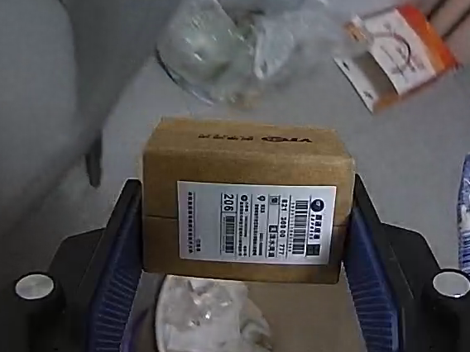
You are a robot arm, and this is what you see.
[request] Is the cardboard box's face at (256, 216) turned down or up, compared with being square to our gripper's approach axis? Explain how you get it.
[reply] Normal (right, down, forward): (-0.02, 0.33, -0.94)
Fingers: (0.00, -0.47, 0.88)
Result: Up
